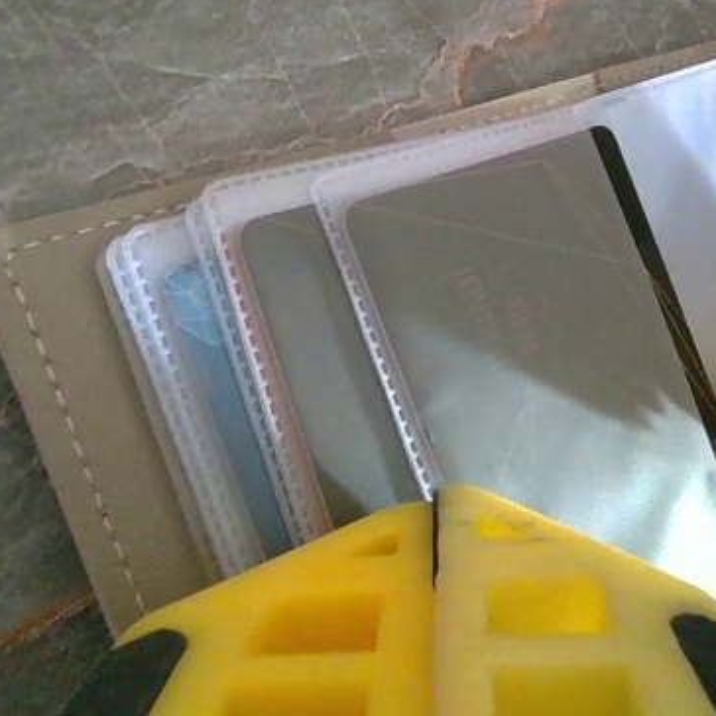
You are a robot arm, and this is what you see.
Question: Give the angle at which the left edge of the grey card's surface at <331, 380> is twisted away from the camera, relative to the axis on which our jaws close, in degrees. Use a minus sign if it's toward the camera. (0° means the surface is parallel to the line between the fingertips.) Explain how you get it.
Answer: Normal (right, down, forward): [0.36, -0.05, -0.93]
Line between the fingertips: [0.99, -0.01, -0.13]
Result: -29

